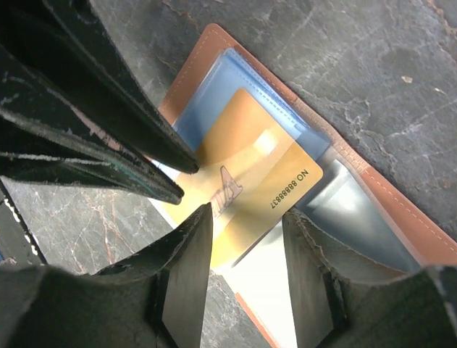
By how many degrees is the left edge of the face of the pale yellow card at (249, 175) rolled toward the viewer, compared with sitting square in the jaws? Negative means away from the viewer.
-26
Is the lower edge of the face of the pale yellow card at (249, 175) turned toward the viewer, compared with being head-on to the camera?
No
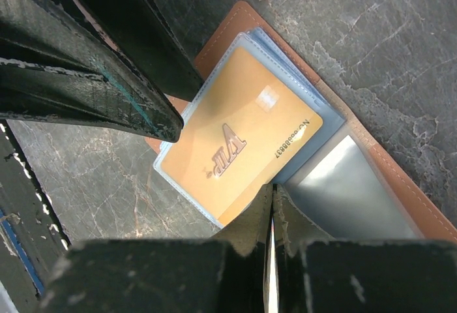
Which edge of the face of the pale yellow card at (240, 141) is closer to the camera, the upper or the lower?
Upper
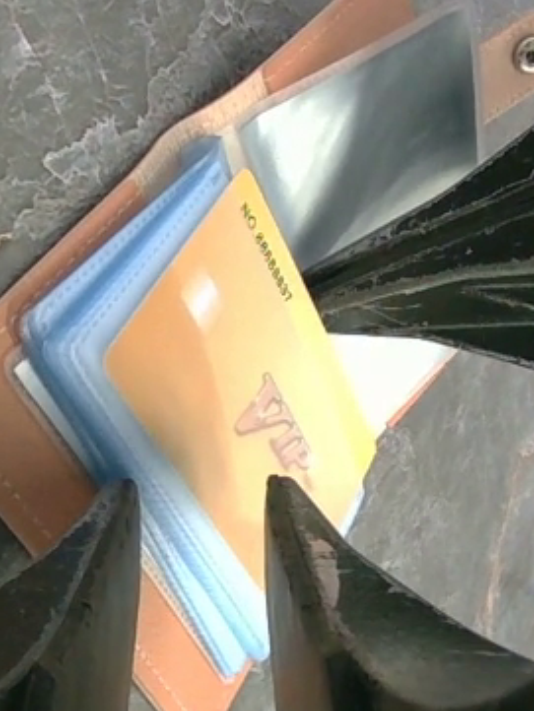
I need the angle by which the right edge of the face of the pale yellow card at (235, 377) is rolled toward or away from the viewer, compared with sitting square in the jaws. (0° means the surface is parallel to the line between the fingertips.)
Away by 50 deg
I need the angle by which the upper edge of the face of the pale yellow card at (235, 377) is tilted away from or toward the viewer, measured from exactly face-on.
Toward by 4 deg
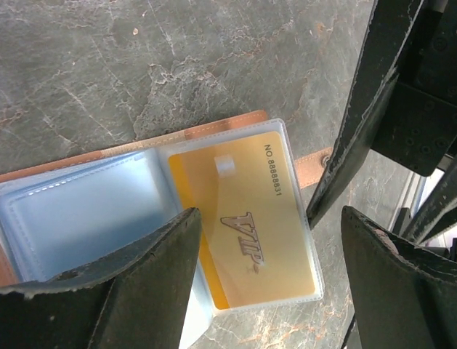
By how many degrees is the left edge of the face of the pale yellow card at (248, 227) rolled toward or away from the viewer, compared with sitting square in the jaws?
Away by 5 deg
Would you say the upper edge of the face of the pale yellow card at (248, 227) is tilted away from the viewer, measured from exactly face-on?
No
